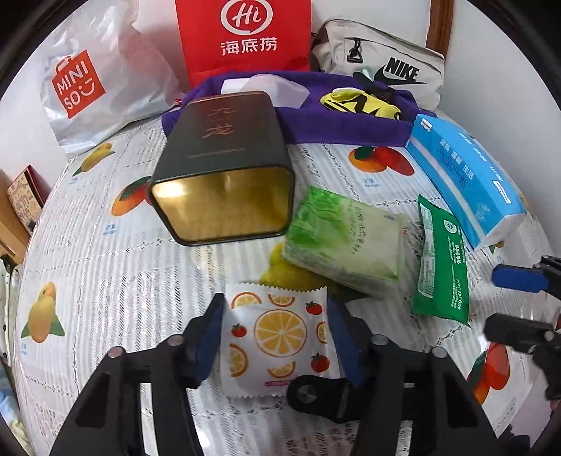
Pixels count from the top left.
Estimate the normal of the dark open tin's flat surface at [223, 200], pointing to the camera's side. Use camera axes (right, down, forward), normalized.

[0.14, 0.81, -0.57]

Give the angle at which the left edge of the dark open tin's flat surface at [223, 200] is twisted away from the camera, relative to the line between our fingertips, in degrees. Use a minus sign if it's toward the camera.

-7

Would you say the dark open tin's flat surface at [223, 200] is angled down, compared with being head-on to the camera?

Yes.

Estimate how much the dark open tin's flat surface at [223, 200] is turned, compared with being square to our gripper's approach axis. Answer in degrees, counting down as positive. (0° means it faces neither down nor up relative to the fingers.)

43

